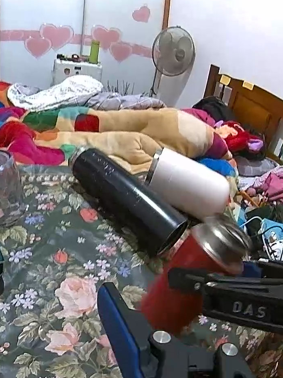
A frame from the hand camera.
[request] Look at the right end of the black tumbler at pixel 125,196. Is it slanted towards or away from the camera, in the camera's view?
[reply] towards
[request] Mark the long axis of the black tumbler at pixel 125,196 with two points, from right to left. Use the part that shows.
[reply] 174,243 and 73,152
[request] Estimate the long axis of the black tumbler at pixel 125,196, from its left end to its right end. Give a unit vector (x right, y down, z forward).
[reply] [0.71, 0.58, -0.41]
